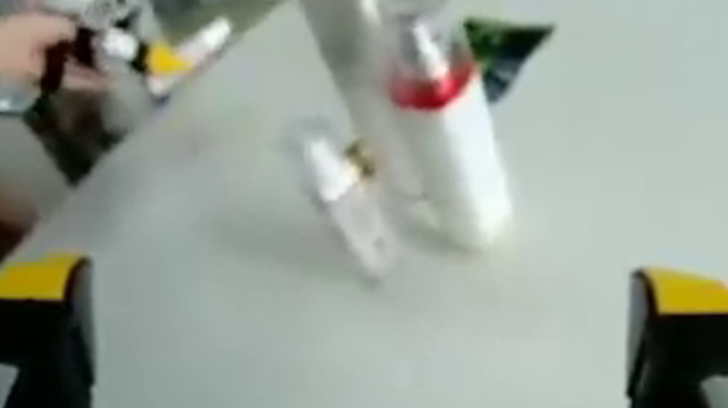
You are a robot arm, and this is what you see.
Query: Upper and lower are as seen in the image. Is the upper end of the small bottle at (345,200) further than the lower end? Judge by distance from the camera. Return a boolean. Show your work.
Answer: Ends: upper (302,127); lower (390,273)
Axis, lower to upper (right, down, forward): (-0.39, -0.70, -0.60)
Result: False
